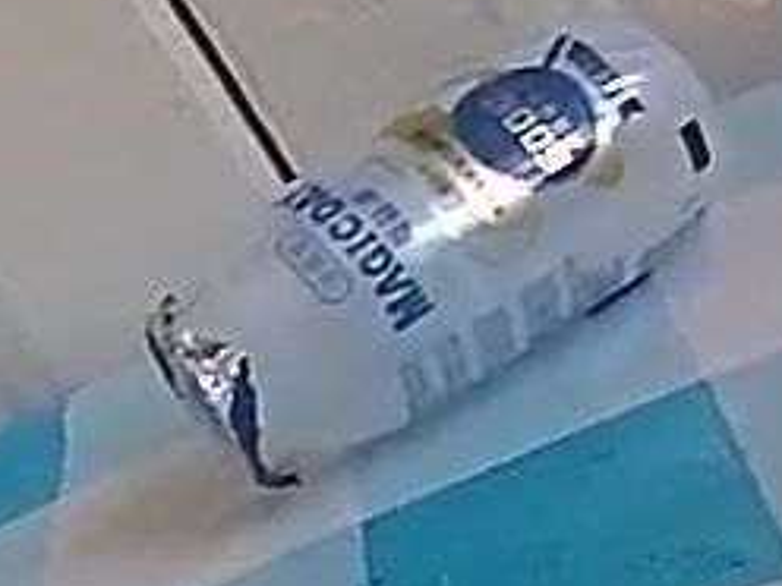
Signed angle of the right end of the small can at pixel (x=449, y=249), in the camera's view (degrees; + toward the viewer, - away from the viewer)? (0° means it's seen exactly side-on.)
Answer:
-18
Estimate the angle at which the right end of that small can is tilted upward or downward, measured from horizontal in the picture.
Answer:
up by 35°
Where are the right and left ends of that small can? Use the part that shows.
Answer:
(x=697, y=79) and (x=204, y=425)
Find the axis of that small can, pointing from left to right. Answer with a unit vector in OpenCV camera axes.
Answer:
(0.78, -0.57, 0.26)
